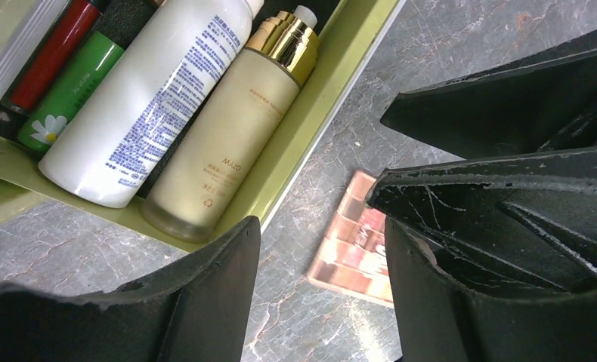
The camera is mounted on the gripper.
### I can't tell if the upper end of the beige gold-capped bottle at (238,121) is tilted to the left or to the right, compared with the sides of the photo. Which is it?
right

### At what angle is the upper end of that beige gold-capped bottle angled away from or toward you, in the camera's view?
away by 6°

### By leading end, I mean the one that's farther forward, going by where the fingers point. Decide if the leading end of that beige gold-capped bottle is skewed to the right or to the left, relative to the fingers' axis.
right

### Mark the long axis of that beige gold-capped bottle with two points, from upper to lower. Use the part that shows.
(310,10) and (166,232)

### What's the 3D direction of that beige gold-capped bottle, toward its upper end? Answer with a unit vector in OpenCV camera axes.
[0.52, -0.85, 0.04]

